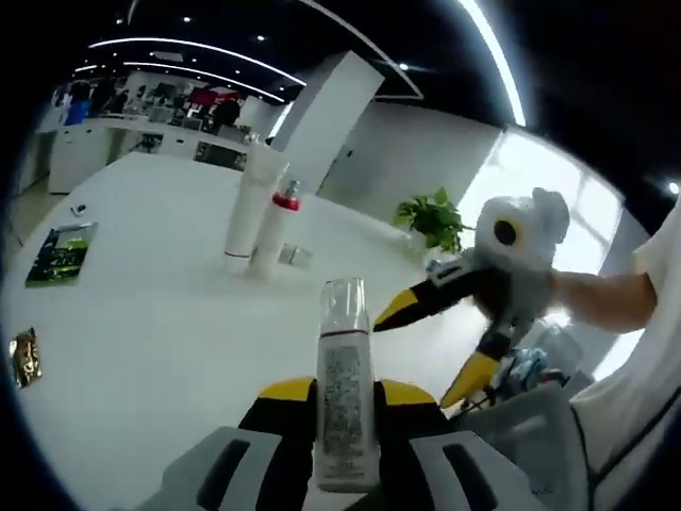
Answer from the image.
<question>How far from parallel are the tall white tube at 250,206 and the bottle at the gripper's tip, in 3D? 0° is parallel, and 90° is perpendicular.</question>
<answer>69°.</answer>
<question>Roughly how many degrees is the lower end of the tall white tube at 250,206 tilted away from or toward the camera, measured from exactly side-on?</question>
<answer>16° away from the camera.</answer>
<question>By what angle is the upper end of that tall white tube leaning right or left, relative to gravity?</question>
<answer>2° left.</answer>
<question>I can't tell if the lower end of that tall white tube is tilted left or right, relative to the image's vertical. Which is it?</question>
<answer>Left.</answer>
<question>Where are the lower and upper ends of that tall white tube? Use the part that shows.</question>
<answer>234,269 and 273,146</answer>
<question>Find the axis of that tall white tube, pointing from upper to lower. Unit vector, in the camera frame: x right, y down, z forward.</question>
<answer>(-0.41, 0.86, 0.32)</answer>
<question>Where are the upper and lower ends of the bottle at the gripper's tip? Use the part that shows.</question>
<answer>344,278 and 347,492</answer>
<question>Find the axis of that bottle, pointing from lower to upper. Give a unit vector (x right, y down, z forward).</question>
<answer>(0.00, -0.69, 0.73)</answer>
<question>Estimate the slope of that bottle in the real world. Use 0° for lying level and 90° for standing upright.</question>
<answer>19°.</answer>
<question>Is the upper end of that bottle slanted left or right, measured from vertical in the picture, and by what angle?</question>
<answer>1° left.</answer>
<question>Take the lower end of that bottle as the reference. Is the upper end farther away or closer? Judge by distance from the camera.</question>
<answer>Farther away.</answer>
